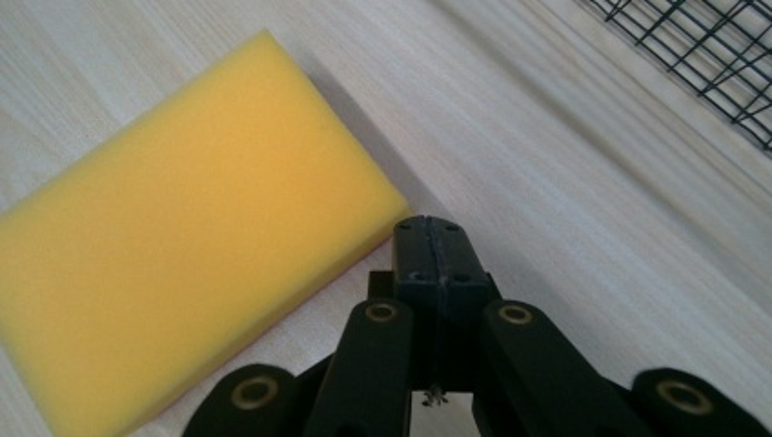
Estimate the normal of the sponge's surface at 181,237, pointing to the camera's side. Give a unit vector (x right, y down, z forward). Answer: [-0.06, -0.17, -0.98]
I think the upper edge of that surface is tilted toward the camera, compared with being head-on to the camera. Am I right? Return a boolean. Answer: False
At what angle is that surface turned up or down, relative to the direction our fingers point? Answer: 28° up.
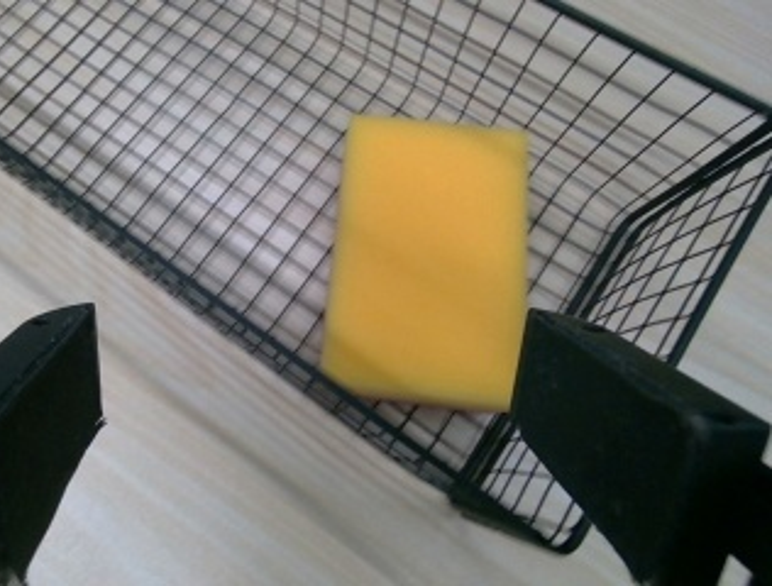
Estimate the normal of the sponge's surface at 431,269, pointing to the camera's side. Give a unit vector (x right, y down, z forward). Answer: [0.19, -0.28, -0.94]
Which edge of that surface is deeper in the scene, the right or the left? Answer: The right edge.
